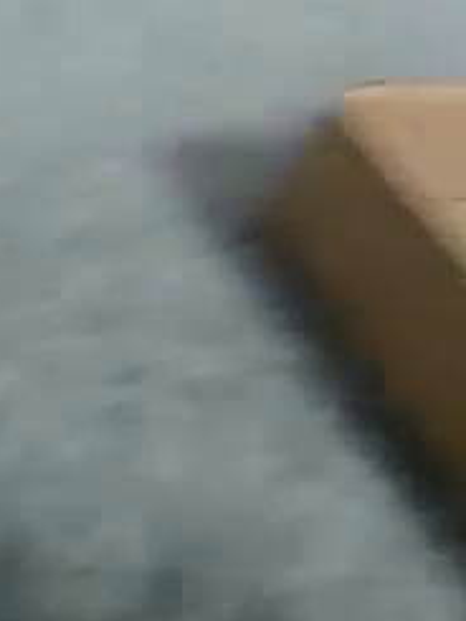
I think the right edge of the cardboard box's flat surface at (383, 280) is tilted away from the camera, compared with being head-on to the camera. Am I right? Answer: no
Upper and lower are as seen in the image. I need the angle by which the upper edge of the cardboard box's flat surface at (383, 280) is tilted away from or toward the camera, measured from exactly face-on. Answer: 6 degrees toward the camera
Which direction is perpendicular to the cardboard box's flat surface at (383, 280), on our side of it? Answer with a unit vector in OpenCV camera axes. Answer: [-0.78, 0.08, -0.62]
